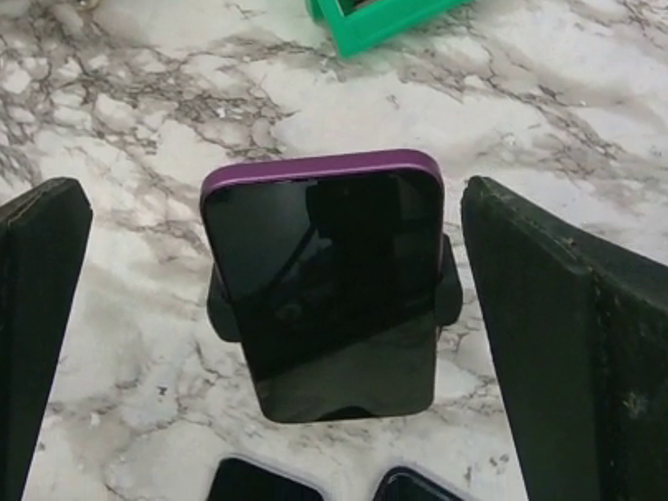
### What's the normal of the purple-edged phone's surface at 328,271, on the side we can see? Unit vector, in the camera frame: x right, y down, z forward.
x=0.06, y=0.75, z=-0.65

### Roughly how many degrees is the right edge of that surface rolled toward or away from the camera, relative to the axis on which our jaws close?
1° away

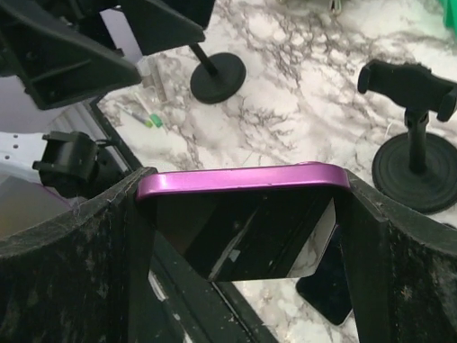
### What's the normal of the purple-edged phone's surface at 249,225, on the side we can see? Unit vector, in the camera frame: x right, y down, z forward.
x=0.00, y=0.83, z=-0.55

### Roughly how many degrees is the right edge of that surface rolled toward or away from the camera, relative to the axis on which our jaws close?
3° away

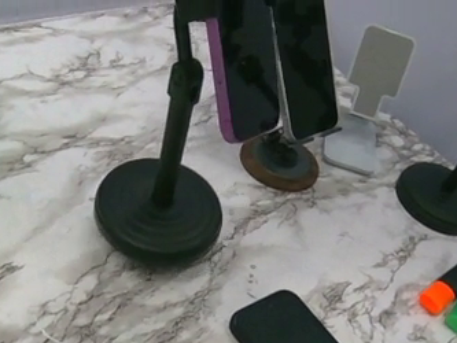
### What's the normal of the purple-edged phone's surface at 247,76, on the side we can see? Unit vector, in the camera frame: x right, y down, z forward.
x=0.53, y=0.06, z=-0.85

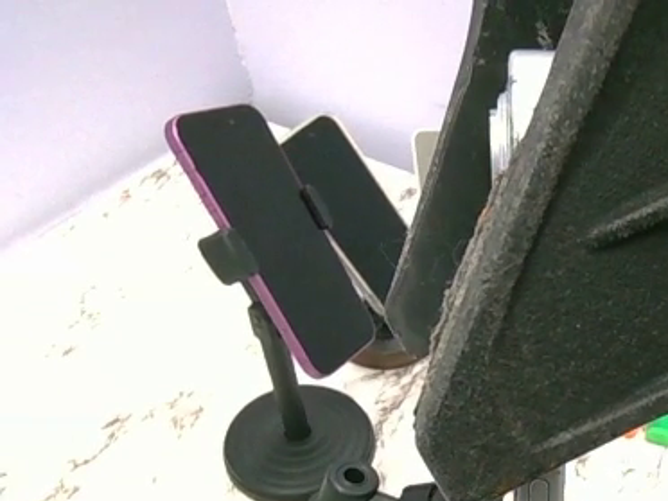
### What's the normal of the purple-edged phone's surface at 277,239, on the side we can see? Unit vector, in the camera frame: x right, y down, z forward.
x=0.74, y=-0.33, z=-0.58

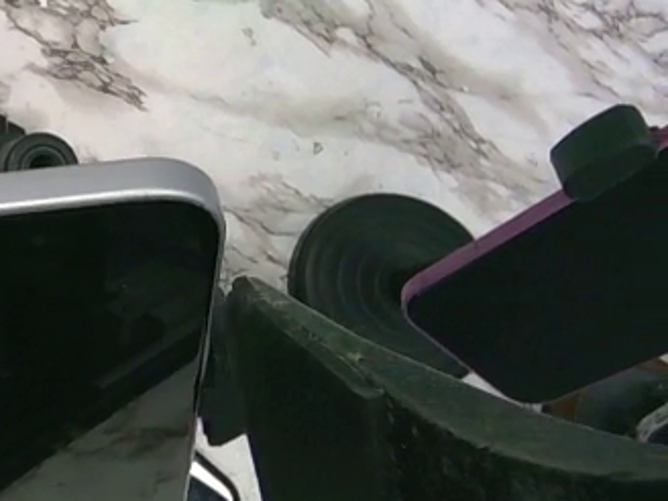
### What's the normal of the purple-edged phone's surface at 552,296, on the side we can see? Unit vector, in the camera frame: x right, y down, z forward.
x=0.04, y=0.63, z=-0.78

